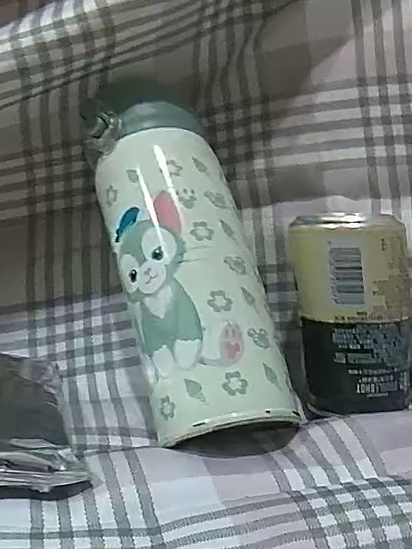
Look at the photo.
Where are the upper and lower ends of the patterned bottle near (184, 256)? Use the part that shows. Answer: (123, 81) and (234, 437)
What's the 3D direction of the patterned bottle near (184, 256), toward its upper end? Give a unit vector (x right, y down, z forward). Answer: (-0.25, -0.87, 0.42)
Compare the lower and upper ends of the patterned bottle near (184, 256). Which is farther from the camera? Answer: The upper end.
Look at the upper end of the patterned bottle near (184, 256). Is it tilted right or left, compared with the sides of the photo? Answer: Left.
